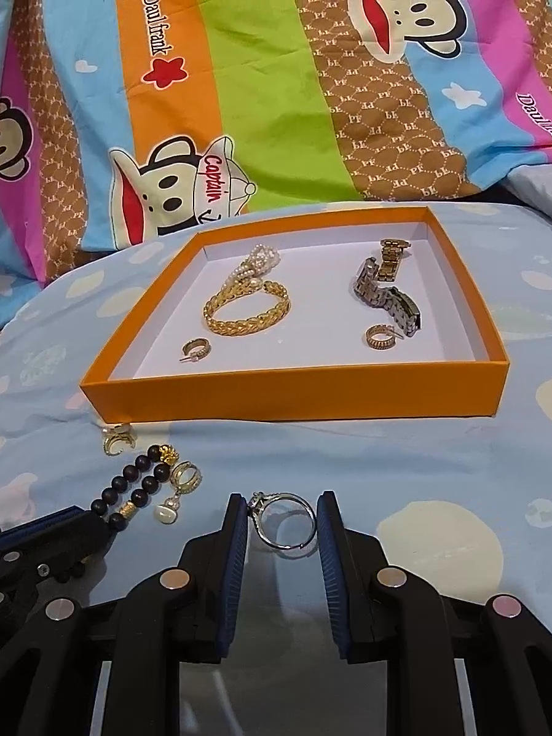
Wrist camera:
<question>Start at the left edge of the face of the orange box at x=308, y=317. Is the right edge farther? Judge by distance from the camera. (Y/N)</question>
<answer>N</answer>
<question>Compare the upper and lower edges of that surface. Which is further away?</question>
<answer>the upper edge</answer>
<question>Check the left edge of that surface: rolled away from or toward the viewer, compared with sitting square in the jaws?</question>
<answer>away from the viewer</answer>
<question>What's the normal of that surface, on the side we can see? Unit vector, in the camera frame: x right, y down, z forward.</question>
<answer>(-0.22, -0.74, -0.64)</answer>
